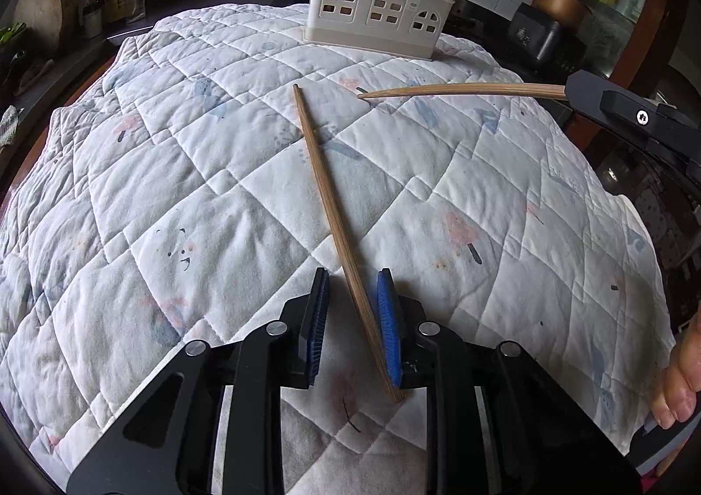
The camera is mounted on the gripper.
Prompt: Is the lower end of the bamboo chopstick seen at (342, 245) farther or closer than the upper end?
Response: Closer

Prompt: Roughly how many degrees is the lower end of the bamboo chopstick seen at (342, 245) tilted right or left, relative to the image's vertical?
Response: 18° right

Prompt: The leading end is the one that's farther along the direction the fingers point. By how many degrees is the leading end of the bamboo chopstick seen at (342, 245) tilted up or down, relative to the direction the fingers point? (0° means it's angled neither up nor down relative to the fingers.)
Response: 42° up

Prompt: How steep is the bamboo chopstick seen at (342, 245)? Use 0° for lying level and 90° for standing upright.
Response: 1°

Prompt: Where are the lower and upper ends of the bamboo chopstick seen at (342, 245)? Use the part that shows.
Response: (395, 402) and (295, 84)

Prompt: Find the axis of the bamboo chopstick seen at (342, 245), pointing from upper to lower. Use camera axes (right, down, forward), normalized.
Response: (0.29, 0.87, -0.40)

